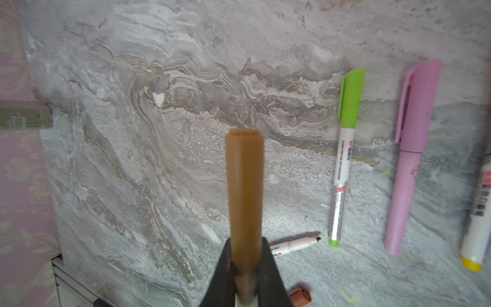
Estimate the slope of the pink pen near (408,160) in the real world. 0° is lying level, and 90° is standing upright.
0 degrees
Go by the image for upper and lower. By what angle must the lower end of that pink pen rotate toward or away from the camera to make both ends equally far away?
turn it 11 degrees toward the camera
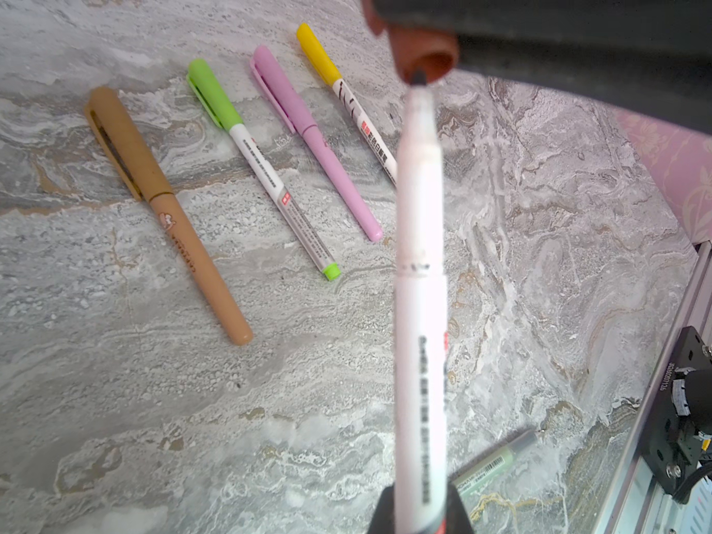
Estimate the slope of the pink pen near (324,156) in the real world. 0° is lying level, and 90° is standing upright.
1 degree
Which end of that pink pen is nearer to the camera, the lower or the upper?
lower
